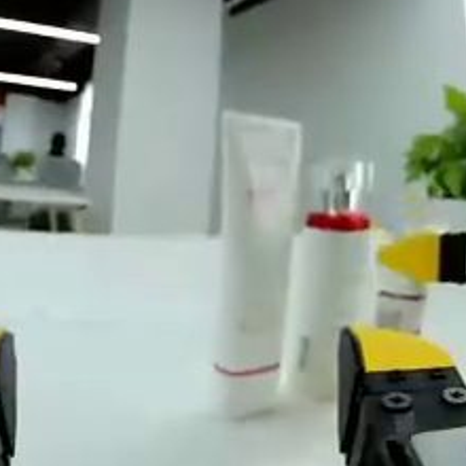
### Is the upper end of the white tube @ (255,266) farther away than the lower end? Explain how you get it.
Ends: upper (264,113); lower (239,416)
Axis, lower to upper (right, down, forward): (0.06, -1.00, -0.08)
Result: no

